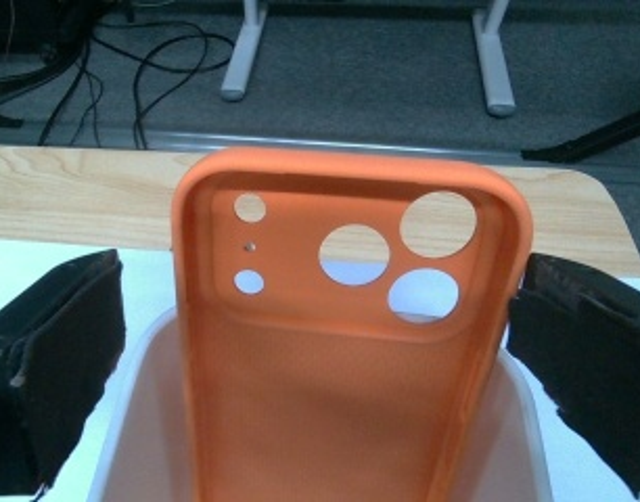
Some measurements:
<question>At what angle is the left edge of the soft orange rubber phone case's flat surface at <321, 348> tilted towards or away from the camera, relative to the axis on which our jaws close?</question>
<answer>6° away</answer>
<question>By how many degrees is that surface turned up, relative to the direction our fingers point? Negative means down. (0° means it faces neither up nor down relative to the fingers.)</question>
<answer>-6</answer>
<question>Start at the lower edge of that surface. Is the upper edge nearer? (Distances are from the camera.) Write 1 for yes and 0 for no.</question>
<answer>1</answer>
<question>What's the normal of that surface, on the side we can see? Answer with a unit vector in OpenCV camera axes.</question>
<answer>x=-0.01, y=0.40, z=-0.92</answer>
